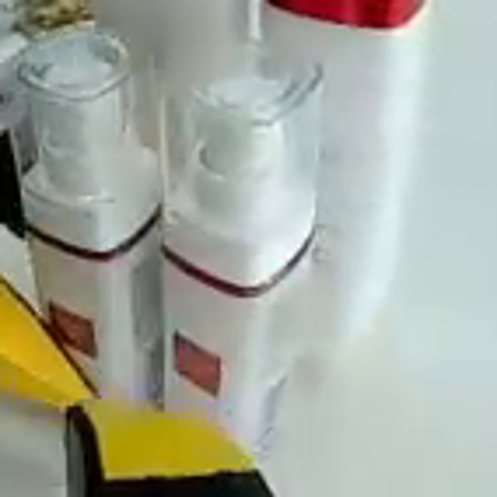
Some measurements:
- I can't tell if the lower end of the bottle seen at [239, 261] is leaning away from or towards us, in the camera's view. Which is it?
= away
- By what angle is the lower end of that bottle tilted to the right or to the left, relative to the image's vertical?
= left by 5°
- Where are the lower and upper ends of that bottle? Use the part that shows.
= [214, 449] and [248, 70]
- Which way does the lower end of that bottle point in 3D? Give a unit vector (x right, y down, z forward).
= (-0.06, 0.80, 0.60)
